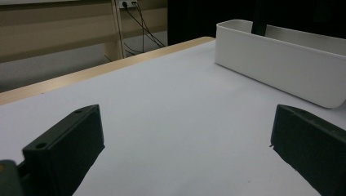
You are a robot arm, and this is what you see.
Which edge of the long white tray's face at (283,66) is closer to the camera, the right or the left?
The right edge
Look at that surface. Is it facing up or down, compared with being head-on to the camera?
Down
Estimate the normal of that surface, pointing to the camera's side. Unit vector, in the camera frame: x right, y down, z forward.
x=-0.74, y=0.42, z=-0.52
